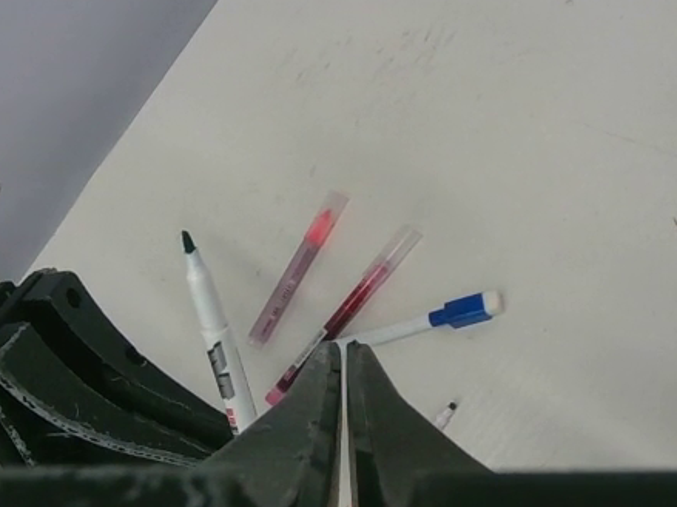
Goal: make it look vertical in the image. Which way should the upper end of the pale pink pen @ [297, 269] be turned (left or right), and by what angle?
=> turn it left by 30°
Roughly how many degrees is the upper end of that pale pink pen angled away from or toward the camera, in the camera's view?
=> away by 7°
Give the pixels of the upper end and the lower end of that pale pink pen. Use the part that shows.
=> [340, 193] and [253, 345]
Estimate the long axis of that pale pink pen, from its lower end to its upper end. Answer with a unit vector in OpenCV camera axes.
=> [0.49, -0.86, 0.17]
